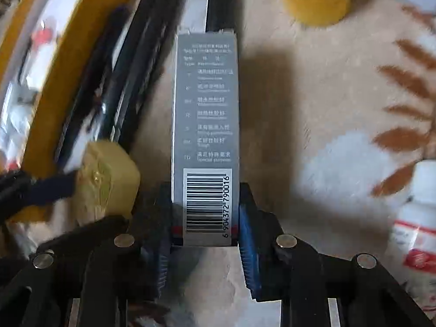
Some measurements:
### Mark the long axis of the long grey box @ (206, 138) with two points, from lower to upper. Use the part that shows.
(204, 246) and (208, 30)

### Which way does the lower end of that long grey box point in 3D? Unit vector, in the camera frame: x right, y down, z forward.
[-0.01, 1.00, -0.01]

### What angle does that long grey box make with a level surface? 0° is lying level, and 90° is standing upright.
4 degrees

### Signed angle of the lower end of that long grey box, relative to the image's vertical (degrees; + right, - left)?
-1

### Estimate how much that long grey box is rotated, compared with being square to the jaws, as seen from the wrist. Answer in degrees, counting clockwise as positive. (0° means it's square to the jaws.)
1

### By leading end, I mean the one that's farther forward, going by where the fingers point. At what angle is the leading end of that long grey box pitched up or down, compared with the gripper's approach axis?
67 degrees up

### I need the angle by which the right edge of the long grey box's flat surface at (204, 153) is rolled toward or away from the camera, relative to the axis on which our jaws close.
2 degrees toward the camera

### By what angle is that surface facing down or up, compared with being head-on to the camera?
3 degrees up

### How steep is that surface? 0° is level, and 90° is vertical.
28 degrees

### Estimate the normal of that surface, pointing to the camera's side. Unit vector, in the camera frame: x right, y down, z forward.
[0.02, -0.01, -1.00]

